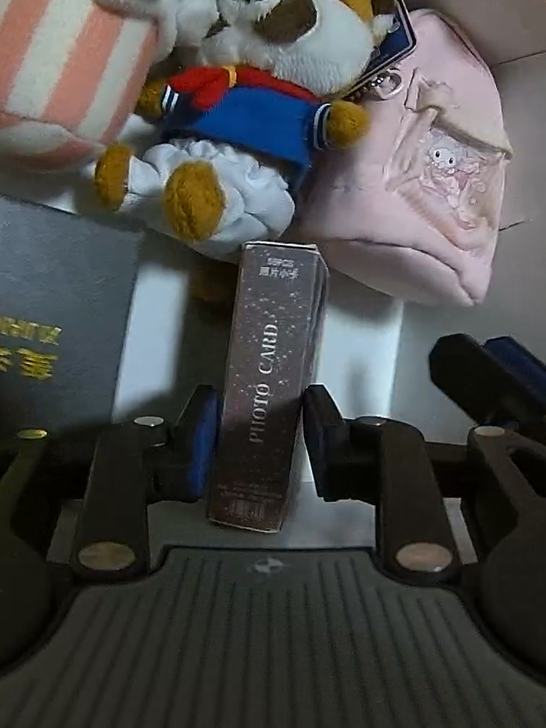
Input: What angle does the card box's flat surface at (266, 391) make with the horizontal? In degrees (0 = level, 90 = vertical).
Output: 36°
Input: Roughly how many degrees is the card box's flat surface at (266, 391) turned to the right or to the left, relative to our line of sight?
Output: 3° left
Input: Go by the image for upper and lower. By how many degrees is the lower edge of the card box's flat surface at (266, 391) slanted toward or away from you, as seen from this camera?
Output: 4° away
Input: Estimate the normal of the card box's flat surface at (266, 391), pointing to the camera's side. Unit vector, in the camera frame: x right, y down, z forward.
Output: x=-0.03, y=0.02, z=-1.00
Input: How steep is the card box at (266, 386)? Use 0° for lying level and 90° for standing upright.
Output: 3°
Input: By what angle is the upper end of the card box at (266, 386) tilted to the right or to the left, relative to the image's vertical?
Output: 7° right
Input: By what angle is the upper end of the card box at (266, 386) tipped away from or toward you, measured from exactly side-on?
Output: 4° toward
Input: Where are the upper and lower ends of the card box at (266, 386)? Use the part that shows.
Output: (283, 241) and (249, 531)
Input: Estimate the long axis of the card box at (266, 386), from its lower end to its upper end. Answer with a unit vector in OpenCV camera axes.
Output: x=0.12, y=-0.99, z=-0.02
